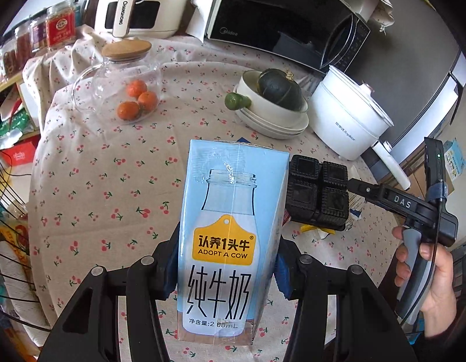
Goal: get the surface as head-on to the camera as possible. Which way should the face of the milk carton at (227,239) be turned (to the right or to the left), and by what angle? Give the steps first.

Normal (right, down, forward): x=0.05, y=-0.14, z=-0.99
Result: turn it to the left by 1°

